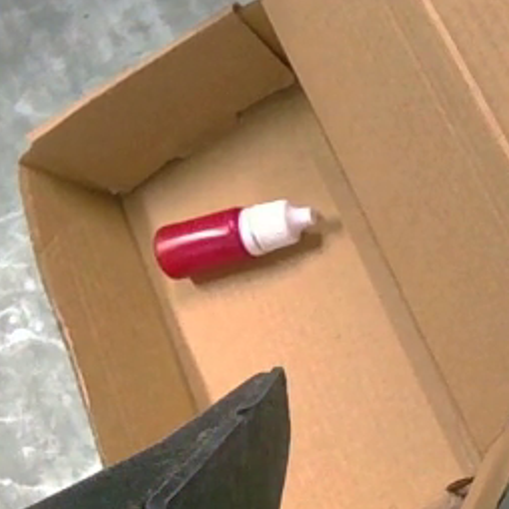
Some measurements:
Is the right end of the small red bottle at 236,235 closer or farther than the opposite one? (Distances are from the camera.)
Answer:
Closer
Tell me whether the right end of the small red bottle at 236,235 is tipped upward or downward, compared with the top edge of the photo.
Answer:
Up
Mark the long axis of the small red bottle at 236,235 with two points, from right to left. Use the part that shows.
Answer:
314,214 and 155,257
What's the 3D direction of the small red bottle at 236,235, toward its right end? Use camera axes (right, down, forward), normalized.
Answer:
x=0.89, y=-0.24, z=-0.39
